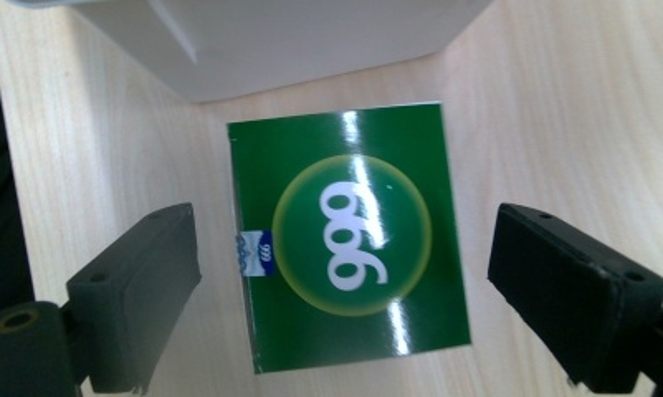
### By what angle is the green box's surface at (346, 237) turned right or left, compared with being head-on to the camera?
7 degrees right

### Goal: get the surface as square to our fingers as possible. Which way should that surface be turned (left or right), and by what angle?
Turn it 1 degree left

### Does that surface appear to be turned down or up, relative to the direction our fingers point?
Up

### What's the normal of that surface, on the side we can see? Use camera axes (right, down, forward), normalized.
x=0.08, y=-0.03, z=-1.00

